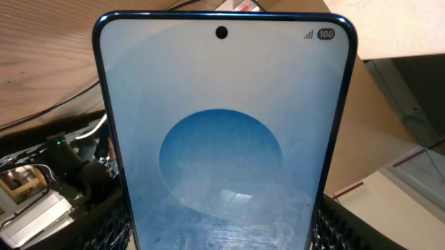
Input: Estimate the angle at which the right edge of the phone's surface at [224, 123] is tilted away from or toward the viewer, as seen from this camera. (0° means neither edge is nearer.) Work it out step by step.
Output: Normal (right, down, forward): (-0.03, 0.35, -0.93)
Result: Toward by 2°.
